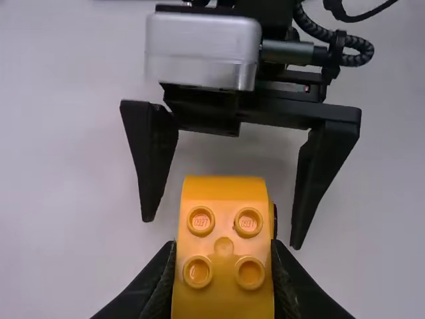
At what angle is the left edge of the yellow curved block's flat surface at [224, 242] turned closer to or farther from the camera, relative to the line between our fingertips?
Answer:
1 deg farther from the camera
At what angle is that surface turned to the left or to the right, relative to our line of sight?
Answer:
0 deg
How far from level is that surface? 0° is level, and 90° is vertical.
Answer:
8 deg
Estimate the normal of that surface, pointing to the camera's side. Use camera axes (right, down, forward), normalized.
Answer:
x=-0.05, y=-0.43, z=-0.90
